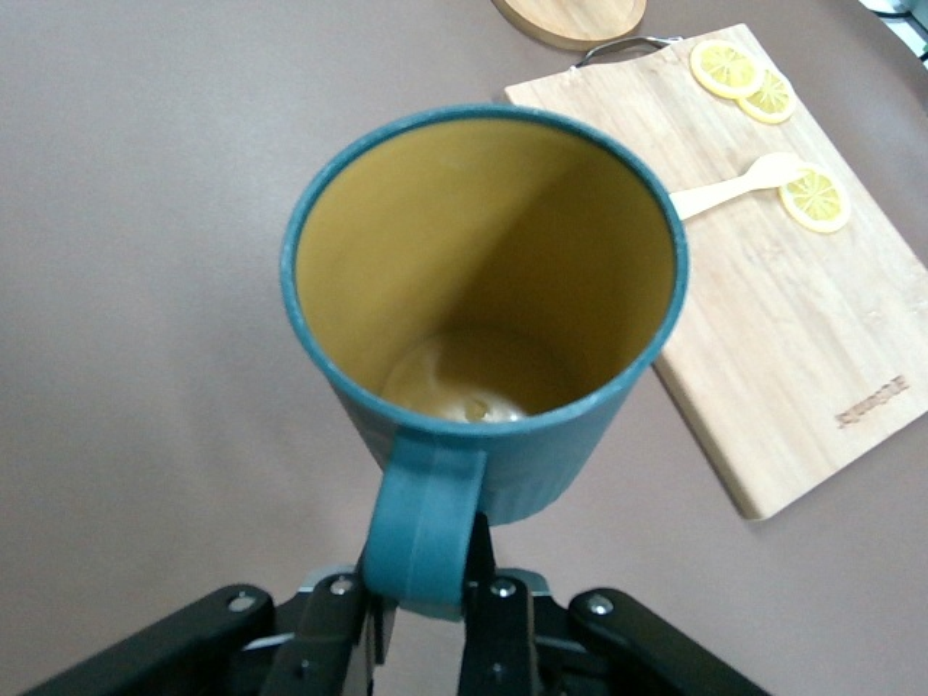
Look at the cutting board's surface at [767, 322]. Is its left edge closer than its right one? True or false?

True

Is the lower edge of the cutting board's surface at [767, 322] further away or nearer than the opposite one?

Nearer

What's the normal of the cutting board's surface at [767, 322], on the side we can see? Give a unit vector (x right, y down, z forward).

(0.18, -0.32, -0.93)

